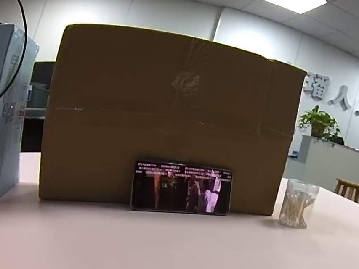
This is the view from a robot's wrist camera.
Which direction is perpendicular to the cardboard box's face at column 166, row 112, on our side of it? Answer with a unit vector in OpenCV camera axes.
(0.17, 0.04, -0.98)
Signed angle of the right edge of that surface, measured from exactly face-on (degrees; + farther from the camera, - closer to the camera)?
7
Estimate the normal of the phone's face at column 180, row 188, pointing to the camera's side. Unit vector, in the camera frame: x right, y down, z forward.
(0.24, -0.16, -0.96)
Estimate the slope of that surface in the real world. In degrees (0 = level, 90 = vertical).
78°.
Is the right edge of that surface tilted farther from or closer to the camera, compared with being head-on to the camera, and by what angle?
14° farther.
